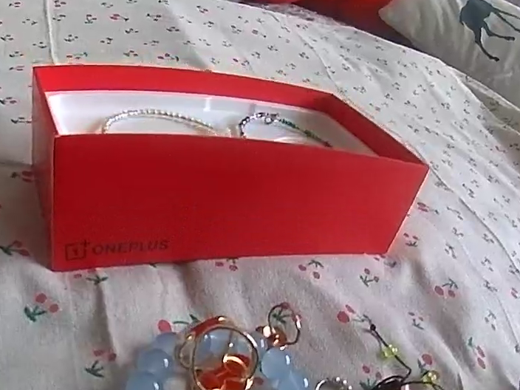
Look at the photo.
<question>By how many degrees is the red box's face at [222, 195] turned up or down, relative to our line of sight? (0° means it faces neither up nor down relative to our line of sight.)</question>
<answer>33 degrees down</answer>
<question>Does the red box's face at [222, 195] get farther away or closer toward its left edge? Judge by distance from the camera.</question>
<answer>Closer</answer>
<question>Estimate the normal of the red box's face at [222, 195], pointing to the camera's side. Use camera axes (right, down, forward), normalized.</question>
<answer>(0.42, 0.51, -0.75)</answer>
